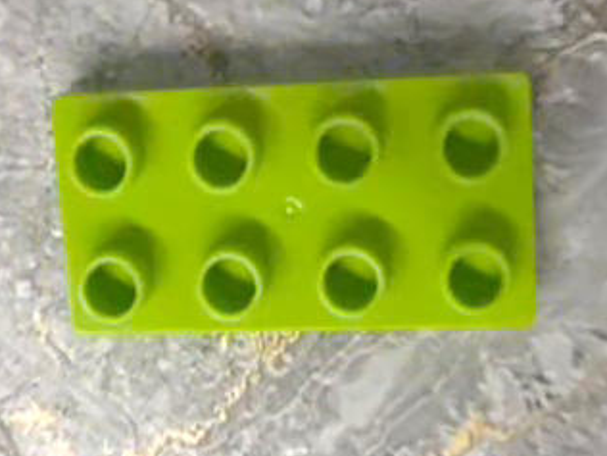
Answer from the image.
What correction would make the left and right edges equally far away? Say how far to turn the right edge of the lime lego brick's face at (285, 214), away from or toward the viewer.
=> turn it away from the viewer by 5 degrees
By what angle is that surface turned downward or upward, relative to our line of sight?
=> down by 12 degrees
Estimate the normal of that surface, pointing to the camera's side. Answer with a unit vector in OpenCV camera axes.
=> x=-0.08, y=0.22, z=-0.97
